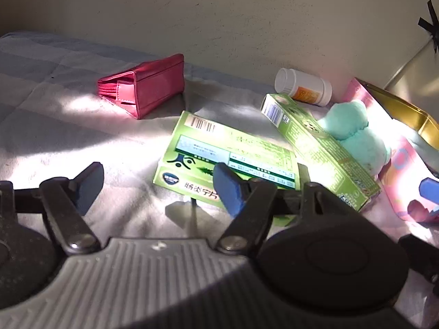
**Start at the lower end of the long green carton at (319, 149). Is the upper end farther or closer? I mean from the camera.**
Farther

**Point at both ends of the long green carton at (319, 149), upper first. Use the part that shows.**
(266, 96) and (366, 205)

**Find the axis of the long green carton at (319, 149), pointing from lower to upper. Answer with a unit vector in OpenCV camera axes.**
x=-0.41, y=-0.70, z=0.58

